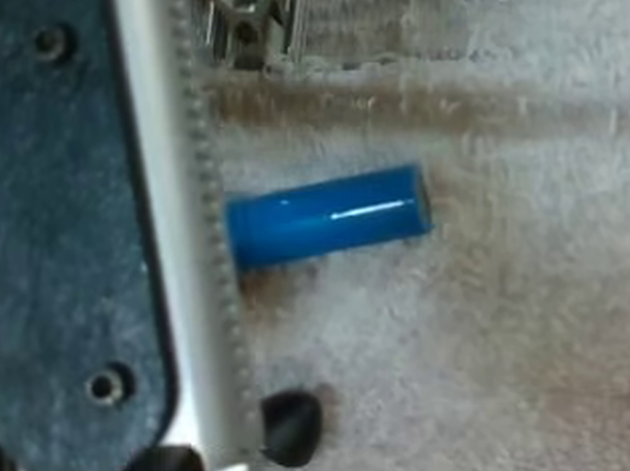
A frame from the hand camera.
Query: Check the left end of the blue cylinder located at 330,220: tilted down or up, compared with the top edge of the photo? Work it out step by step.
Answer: Ends: left 231,240; right 427,200
Result: down
